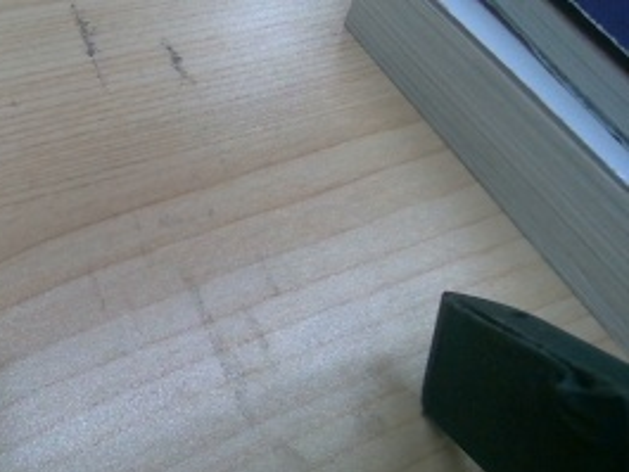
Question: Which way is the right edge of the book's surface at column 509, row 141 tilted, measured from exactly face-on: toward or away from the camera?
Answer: toward the camera

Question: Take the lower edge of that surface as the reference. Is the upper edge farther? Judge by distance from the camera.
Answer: no

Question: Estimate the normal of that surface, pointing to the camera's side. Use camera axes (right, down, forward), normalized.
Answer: [-0.81, 0.28, -0.51]

